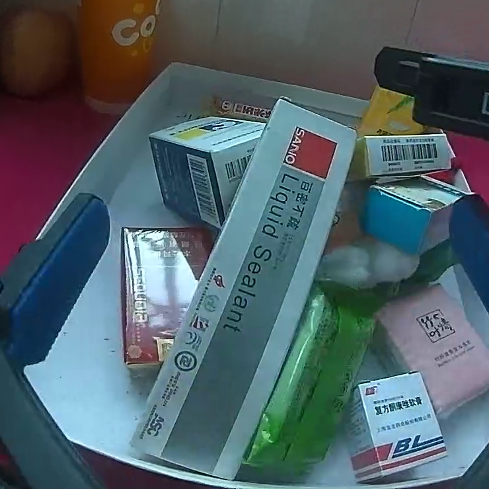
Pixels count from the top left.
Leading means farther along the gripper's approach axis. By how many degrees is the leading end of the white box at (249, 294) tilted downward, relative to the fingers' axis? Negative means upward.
-37

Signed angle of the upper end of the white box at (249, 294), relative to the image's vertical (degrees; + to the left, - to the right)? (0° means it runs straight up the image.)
-22

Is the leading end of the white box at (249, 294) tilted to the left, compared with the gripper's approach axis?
No.

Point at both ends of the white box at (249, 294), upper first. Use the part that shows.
(318, 113) and (175, 466)

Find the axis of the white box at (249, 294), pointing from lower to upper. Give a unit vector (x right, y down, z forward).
(0.37, -0.91, 0.20)

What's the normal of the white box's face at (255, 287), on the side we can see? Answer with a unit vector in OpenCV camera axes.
(0.15, -0.15, -0.98)

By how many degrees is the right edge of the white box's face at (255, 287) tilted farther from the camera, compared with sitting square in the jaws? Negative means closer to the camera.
12

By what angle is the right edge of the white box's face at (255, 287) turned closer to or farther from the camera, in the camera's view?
Farther by 10°.

